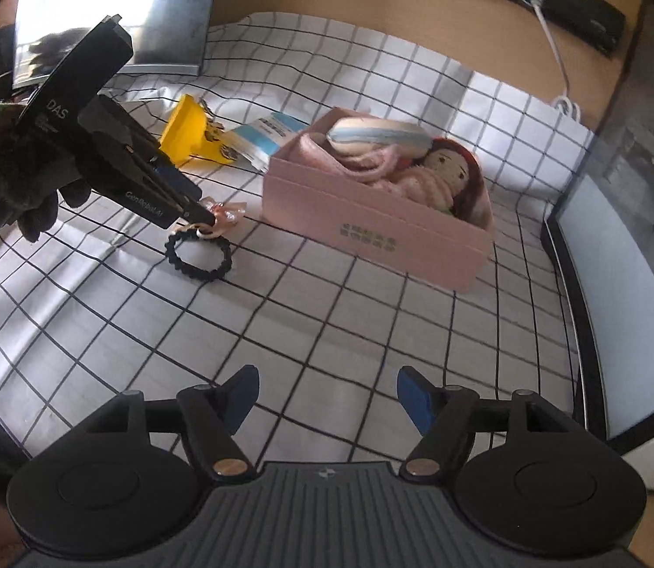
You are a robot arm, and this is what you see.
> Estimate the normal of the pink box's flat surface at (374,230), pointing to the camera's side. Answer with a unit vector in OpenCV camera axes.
x=-0.30, y=0.66, z=-0.69
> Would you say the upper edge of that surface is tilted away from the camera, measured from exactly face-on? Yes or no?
No.
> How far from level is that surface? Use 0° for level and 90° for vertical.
89°.
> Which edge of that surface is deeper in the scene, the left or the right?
Left.
